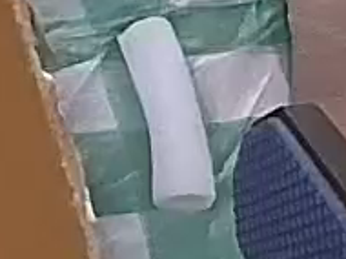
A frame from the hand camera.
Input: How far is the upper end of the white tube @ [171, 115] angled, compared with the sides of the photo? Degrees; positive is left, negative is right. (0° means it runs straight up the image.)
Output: 14
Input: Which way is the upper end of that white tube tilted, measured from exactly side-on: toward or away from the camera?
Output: away
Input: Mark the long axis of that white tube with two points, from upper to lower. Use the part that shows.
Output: [146, 18] and [193, 212]
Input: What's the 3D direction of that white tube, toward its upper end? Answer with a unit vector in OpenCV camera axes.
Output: (-0.22, -0.85, 0.48)
